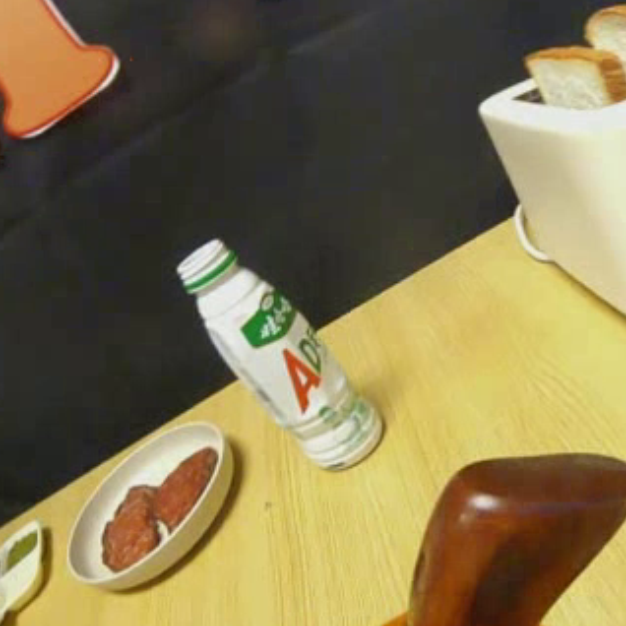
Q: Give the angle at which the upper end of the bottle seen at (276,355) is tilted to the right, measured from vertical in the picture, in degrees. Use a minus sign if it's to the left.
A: -39
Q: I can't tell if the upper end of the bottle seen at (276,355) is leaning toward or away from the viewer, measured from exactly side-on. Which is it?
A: Toward the viewer.
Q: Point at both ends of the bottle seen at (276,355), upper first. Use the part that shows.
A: (195,249) and (362,458)
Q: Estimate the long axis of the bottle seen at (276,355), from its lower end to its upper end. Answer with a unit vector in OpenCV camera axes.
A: x=-0.54, y=-0.81, z=-0.22
